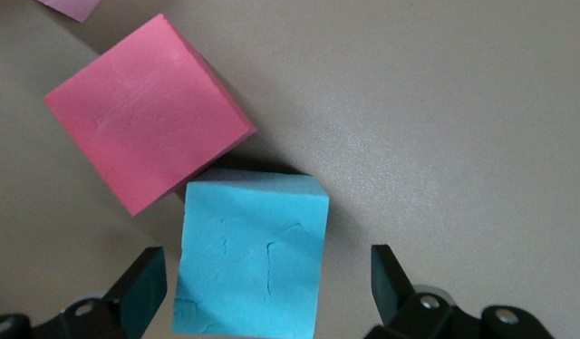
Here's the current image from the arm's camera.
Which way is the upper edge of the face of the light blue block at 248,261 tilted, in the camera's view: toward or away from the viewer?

toward

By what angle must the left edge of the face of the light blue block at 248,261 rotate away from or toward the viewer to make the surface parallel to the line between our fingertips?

turn it 2° away from the viewer

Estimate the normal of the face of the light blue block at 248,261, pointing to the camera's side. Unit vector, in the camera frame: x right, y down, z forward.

[0.03, 0.11, -0.99]

